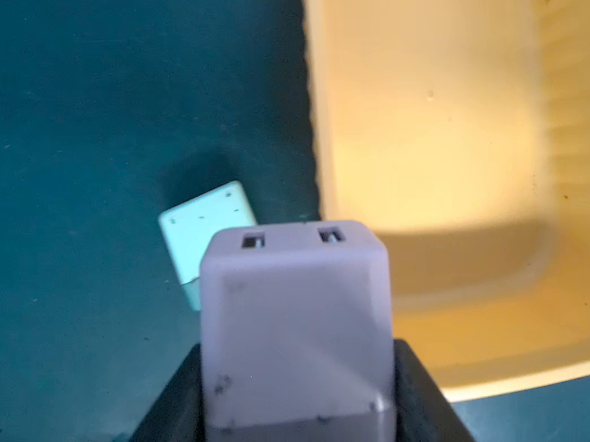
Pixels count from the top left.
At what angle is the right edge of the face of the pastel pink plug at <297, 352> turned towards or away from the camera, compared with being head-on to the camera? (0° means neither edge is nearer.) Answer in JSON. {"direction": "away", "degrees": 6}
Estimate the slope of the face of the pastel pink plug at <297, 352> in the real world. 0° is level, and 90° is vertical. 3 deg
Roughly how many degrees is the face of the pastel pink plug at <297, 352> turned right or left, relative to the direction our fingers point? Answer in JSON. {"direction": "right", "degrees": 7}
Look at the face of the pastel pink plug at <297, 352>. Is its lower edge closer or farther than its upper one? Farther
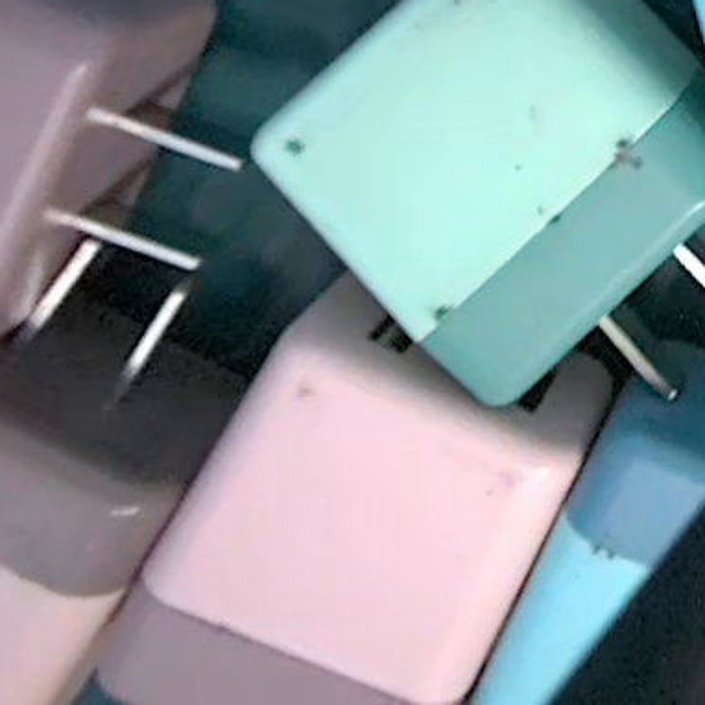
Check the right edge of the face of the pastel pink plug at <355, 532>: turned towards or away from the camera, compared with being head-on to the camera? Towards
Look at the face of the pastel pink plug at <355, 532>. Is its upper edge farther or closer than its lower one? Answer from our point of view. Closer
